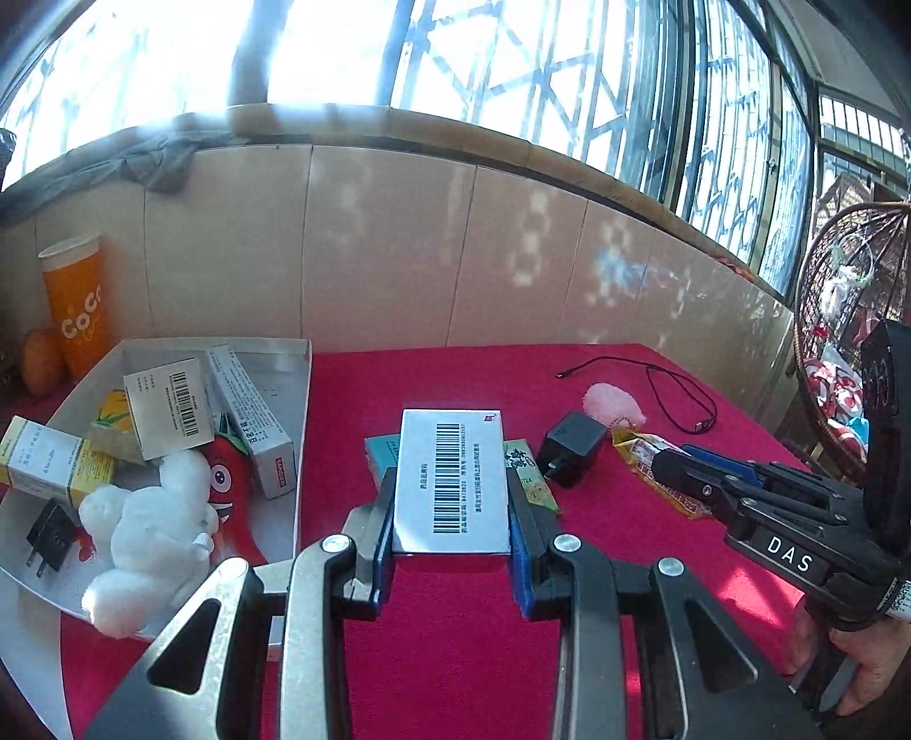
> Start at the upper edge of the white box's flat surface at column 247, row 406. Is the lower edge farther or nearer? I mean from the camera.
nearer
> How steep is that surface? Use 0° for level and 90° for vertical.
3 degrees
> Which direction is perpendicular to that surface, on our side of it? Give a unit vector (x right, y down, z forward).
[0.20, -0.88, -0.44]
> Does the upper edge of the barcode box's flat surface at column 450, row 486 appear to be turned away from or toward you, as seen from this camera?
away
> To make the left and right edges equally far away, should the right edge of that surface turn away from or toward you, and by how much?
turn it toward me by 4 degrees
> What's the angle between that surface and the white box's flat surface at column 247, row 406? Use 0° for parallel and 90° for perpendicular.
24 degrees
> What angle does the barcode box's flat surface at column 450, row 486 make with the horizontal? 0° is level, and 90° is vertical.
22 degrees
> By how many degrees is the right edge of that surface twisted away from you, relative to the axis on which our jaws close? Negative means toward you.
3
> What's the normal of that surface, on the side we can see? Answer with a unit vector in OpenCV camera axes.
[0.07, -0.65, -0.76]
